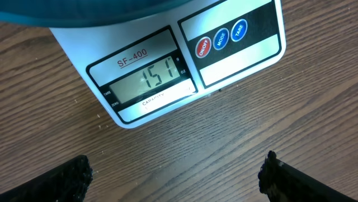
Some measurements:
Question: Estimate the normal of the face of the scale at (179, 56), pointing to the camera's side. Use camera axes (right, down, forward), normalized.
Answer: (0.15, 0.44, -0.89)

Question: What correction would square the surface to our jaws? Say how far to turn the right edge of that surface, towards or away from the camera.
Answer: turn it 9° towards the camera

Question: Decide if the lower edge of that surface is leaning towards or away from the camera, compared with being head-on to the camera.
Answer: away from the camera

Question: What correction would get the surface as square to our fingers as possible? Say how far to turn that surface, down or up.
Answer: 0°

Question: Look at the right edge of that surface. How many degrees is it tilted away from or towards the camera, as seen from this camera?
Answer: 9° away from the camera

